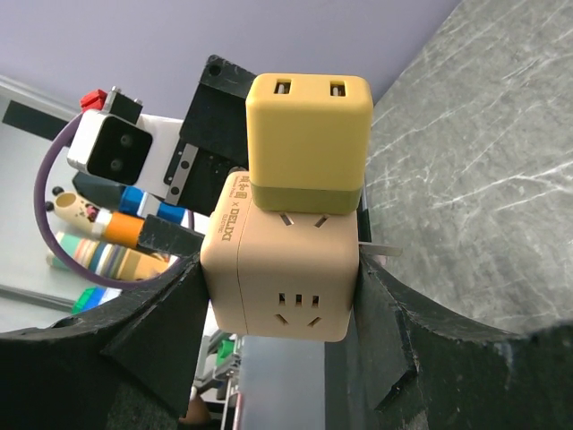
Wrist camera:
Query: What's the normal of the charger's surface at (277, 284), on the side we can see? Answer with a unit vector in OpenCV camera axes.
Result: [-0.10, 0.65, -0.76]
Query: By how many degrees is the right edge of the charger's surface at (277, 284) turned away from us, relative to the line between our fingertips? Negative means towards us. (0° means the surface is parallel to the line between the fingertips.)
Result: -5
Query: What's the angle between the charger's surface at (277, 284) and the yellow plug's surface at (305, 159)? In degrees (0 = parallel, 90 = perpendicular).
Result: 2 degrees.
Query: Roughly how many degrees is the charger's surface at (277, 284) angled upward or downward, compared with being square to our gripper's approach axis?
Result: 10 degrees up.
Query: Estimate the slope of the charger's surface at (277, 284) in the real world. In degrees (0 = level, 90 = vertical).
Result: 84 degrees.
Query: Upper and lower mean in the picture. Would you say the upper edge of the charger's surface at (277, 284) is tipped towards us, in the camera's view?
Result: Yes.
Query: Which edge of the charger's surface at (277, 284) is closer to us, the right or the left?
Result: Right.
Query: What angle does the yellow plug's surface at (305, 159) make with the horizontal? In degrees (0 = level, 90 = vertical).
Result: 86 degrees.
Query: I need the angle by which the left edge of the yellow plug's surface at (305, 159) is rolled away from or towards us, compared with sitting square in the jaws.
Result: 3 degrees away.
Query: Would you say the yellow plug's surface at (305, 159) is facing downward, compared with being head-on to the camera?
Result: Yes.
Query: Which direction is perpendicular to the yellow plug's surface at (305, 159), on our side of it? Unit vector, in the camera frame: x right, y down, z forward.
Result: [-0.08, 0.68, -0.73]
